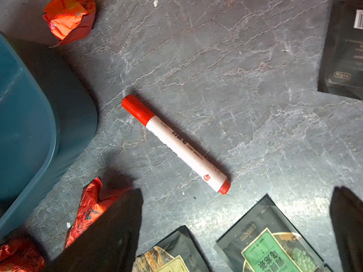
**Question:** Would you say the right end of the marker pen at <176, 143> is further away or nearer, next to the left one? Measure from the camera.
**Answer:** nearer

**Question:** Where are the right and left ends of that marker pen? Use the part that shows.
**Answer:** <228, 190> and <124, 97>

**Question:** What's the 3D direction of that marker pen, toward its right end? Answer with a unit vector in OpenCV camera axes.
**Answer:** x=0.75, y=0.62, z=-0.21

